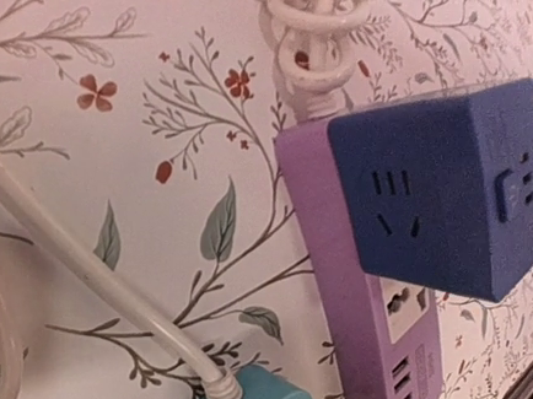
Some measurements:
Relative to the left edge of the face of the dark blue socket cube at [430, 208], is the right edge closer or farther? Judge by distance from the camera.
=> closer
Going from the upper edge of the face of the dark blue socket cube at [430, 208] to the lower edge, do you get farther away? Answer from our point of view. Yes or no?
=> yes
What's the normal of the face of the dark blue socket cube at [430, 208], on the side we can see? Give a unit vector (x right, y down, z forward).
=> [-0.78, 0.32, -0.53]
